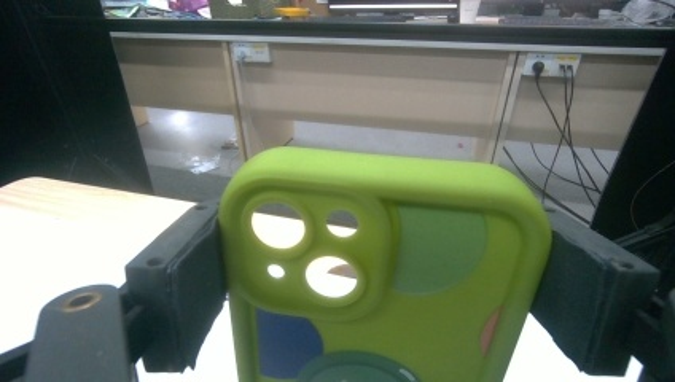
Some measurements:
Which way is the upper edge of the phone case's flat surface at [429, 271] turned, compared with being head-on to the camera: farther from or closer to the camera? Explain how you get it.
Normal (right, down, forward): (-0.10, 0.30, -0.95)
Result: Closer.

